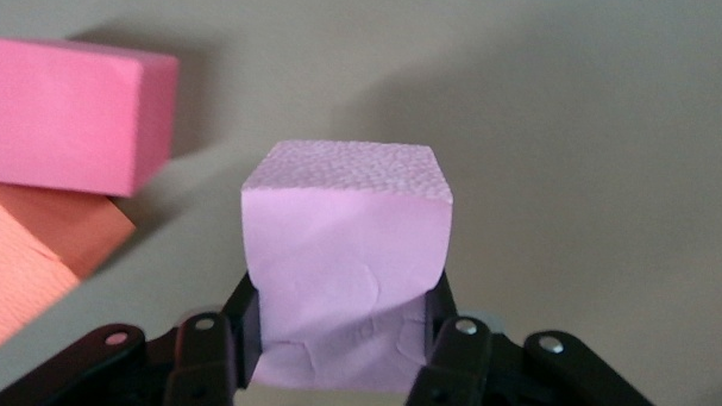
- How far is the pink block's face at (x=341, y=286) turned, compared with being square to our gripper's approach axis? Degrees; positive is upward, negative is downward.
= -7
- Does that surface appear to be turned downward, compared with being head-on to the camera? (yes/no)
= yes
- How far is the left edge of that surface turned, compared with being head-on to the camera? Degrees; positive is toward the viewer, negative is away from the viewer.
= -4
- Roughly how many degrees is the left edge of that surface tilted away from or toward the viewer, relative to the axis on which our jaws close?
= 1 degree toward
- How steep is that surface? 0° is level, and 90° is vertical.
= 7 degrees
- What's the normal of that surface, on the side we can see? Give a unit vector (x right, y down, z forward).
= [-0.02, 0.37, -0.93]
